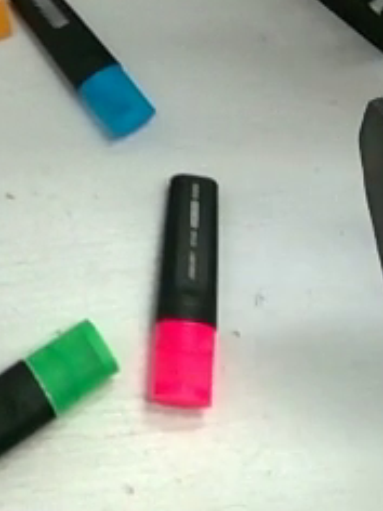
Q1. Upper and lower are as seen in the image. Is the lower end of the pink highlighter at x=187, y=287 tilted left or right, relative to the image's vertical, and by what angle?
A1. Left by 4°

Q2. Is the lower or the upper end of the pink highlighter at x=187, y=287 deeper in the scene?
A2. Upper

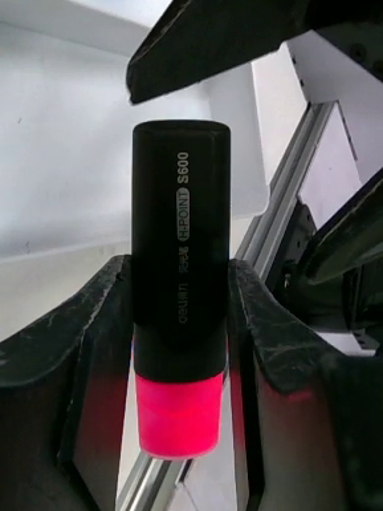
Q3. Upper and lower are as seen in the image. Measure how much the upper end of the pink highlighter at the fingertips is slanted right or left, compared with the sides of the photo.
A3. 0°

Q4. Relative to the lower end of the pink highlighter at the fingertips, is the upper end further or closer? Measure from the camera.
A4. Closer

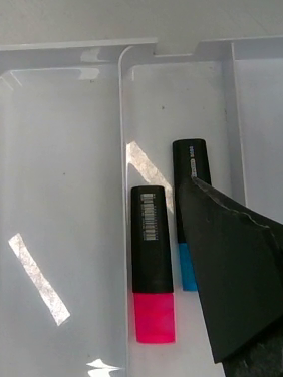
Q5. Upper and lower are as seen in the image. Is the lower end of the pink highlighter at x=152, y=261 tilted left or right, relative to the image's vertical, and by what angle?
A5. Right by 4°

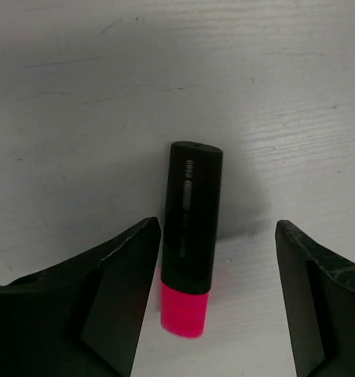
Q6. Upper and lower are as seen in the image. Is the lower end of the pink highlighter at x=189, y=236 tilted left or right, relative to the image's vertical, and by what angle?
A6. Left by 6°

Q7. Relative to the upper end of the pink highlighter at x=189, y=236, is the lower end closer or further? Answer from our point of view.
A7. Further

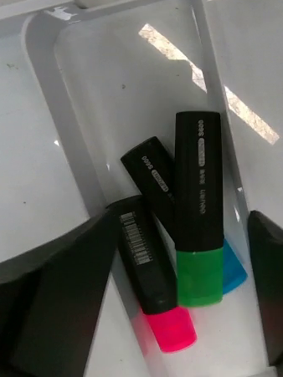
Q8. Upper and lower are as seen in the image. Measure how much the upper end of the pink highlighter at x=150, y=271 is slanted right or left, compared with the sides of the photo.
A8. Left by 18°

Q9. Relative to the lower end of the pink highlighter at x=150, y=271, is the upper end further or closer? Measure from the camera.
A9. Closer

